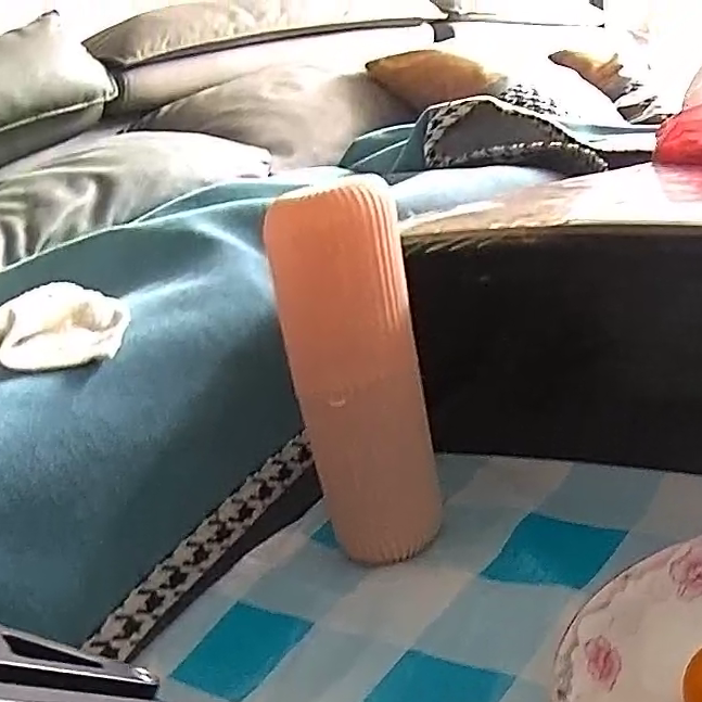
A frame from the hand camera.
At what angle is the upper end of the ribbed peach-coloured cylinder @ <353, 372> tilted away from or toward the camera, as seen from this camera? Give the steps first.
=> Ends: upper <316, 186>; lower <401, 559>
Axis, lower to upper (right, down, forward): [-0.24, -0.93, -0.27]
Result: Toward by 18 degrees.
